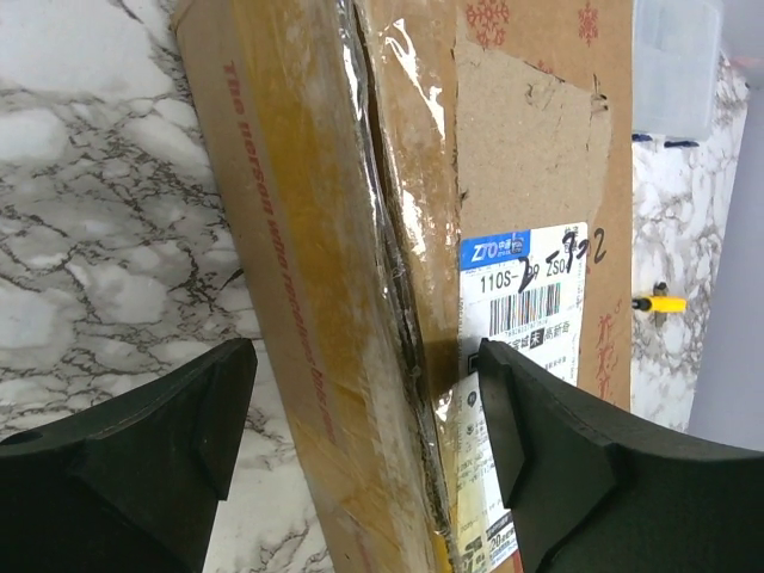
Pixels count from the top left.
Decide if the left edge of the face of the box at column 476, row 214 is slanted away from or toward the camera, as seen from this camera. Toward the camera
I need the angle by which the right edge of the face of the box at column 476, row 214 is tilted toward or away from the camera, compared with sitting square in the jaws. 39° away from the camera
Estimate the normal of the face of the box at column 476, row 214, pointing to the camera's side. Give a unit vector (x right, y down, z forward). [0.63, 0.15, -0.76]
